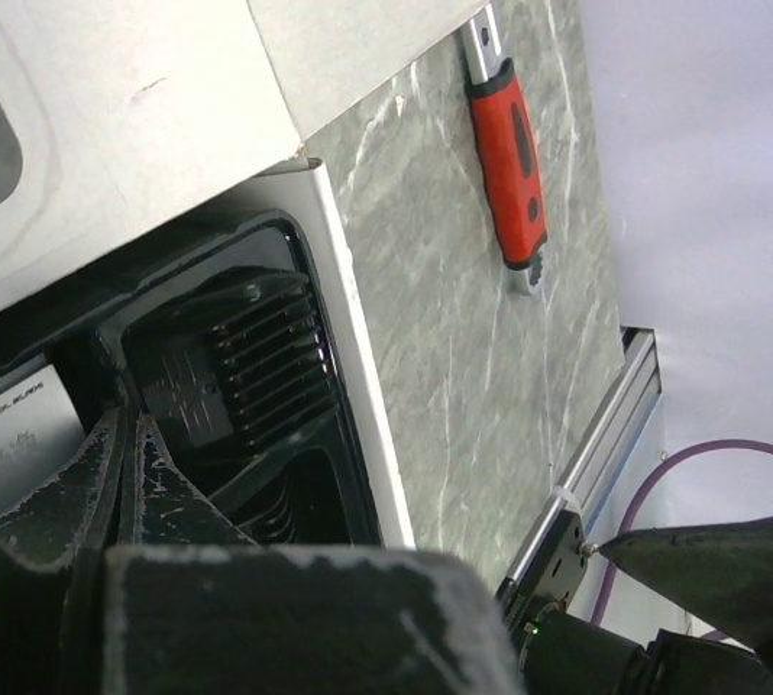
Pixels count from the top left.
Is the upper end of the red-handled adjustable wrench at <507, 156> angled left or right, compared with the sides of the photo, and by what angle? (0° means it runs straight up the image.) left by 12°
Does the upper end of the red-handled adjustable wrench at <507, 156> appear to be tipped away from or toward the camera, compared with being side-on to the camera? toward
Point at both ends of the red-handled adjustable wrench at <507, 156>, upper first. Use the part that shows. <476, 9> and <536, 294>
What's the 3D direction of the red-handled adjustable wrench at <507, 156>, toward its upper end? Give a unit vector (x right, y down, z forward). x=-0.26, y=-0.78, z=-0.57
